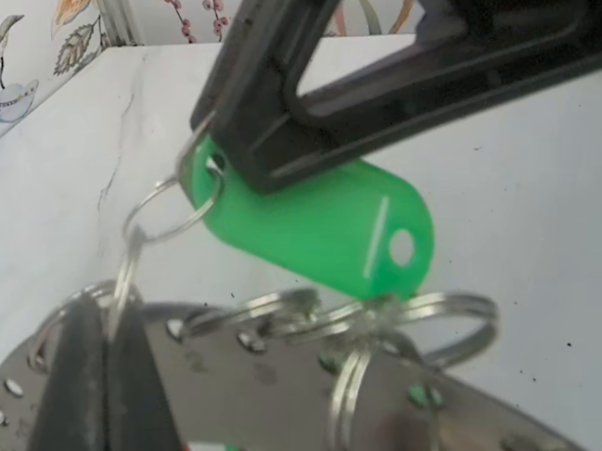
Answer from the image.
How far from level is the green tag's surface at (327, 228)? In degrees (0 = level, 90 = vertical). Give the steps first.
Normal (right, down, forward): [0.44, 0.18, -0.88]
Up: [-0.20, -0.77, -0.60]
Result: 72°

